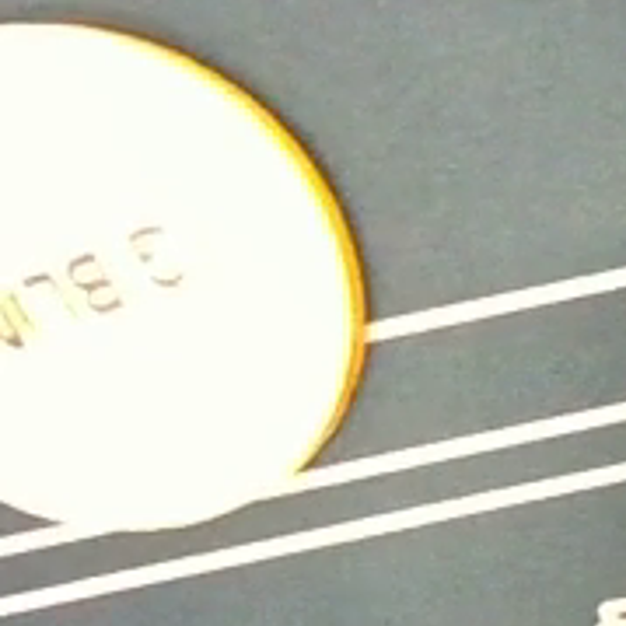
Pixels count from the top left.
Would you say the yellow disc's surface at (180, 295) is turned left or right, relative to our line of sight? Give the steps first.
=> Normal (right, down, forward): (-0.42, 0.17, -0.89)
Result: left
